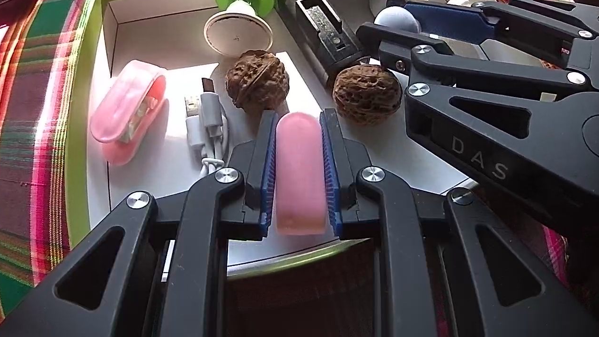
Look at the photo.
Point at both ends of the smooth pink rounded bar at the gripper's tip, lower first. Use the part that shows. (x=302, y=235) and (x=297, y=112)
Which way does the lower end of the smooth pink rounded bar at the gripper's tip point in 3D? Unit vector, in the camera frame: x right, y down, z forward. x=0.04, y=0.98, z=-0.18
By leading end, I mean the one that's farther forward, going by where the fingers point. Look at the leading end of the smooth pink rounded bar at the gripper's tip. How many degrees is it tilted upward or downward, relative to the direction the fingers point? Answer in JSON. {"direction": "up", "degrees": 40}
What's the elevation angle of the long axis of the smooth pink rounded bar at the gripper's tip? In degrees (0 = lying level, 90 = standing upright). 5 deg
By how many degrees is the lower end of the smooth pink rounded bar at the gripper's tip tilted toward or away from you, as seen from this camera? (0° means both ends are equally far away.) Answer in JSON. {"direction": "toward", "degrees": 9}
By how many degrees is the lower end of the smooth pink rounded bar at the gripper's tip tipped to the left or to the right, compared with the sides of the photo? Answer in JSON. {"direction": "right", "degrees": 2}
